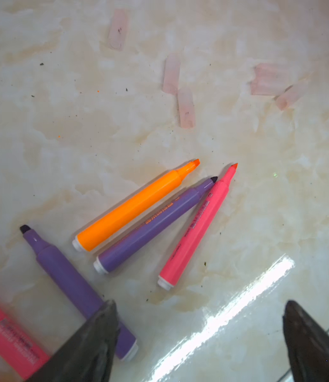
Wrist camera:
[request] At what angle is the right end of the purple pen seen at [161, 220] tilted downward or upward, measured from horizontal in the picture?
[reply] Up by 38°.
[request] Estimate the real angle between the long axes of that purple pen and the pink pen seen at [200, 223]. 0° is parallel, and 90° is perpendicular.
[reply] 19°.
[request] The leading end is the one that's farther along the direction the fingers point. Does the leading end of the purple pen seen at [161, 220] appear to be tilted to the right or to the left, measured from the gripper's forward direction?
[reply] Right.
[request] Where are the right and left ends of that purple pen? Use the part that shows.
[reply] [216, 176] and [96, 270]
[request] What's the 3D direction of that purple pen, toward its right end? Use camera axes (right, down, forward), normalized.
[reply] x=0.81, y=-0.56, z=0.19
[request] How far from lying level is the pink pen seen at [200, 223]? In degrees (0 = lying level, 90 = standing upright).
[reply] 0°.
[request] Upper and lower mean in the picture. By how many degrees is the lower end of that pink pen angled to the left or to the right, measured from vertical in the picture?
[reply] Left by 30°.
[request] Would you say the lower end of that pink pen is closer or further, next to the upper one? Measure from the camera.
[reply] Closer.
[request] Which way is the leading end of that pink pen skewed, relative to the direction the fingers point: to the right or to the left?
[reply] Right.
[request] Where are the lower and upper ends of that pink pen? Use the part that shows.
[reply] [163, 288] and [236, 162]
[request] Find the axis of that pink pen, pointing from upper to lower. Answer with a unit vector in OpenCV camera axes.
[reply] x=-0.57, y=0.79, z=-0.24
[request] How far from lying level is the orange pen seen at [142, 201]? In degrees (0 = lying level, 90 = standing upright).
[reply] 1°.
